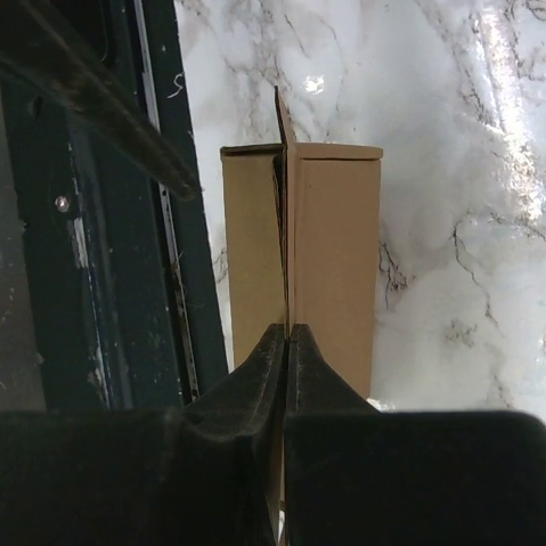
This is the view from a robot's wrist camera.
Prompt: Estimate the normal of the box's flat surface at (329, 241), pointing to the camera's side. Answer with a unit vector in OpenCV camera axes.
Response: x=0.74, y=0.13, z=-0.66

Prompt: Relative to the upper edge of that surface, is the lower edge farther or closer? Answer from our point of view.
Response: farther

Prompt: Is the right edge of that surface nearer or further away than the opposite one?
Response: further away

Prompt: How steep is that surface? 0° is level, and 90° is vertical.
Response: 73 deg

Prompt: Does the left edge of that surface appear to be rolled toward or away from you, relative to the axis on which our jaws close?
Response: toward

